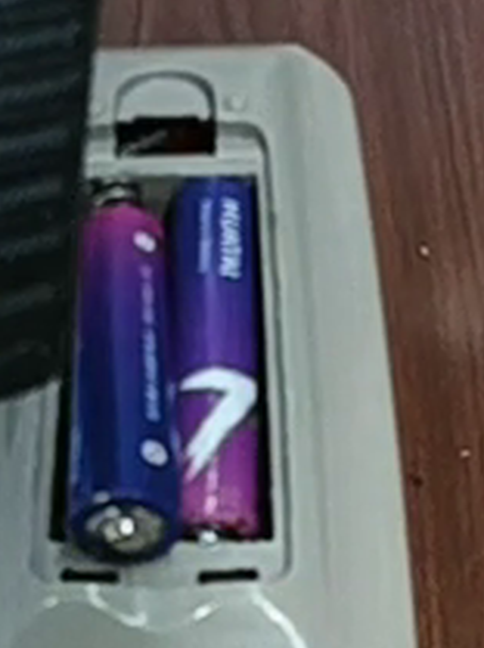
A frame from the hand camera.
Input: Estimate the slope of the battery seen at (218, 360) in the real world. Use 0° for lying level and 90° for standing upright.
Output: 6 deg
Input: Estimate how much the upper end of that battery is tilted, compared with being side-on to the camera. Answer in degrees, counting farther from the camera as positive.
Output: 30
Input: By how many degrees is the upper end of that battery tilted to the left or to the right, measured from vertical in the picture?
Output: Left by 4 deg
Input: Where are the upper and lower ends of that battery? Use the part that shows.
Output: (206, 180) and (230, 539)
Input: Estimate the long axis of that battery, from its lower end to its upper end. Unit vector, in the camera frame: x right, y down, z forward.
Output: (-0.07, -0.86, 0.51)
